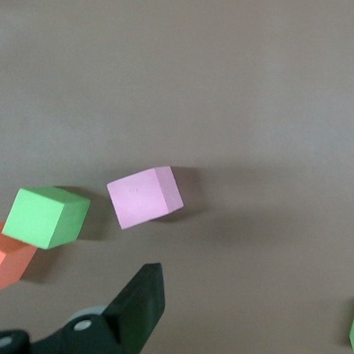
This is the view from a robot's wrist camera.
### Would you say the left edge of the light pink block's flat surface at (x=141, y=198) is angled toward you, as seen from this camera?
No

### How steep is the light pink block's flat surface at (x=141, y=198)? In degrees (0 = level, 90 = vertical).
2 degrees

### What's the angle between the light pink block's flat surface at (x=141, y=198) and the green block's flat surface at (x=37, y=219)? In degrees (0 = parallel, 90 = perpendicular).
3 degrees

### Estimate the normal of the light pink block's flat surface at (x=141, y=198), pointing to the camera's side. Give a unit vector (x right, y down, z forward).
x=-0.35, y=0.05, z=-0.94

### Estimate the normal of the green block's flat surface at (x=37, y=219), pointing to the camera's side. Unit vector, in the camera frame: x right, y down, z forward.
x=-0.32, y=0.02, z=-0.95

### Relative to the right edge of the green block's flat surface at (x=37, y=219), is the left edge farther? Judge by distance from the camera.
Yes

